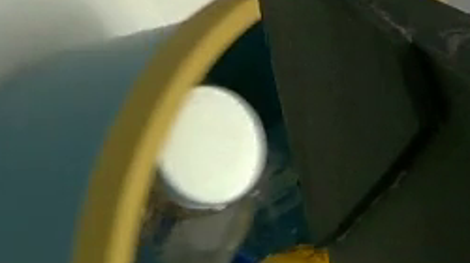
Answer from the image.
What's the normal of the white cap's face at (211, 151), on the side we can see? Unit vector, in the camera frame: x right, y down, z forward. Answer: (0.24, -0.10, -0.96)
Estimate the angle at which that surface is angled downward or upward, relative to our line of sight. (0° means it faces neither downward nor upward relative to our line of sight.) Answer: 4° up
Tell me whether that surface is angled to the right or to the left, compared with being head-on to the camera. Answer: right
